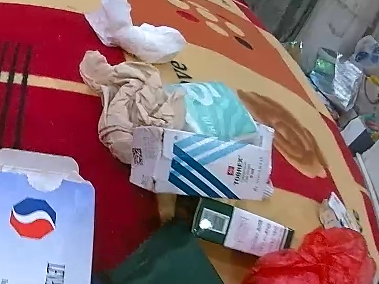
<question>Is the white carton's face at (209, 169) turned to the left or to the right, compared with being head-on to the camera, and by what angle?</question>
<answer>34 degrees to the right</answer>
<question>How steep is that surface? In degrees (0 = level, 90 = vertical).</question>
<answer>44 degrees</answer>
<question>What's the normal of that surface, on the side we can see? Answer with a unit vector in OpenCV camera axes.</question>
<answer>(0.50, 0.06, -0.86)</answer>
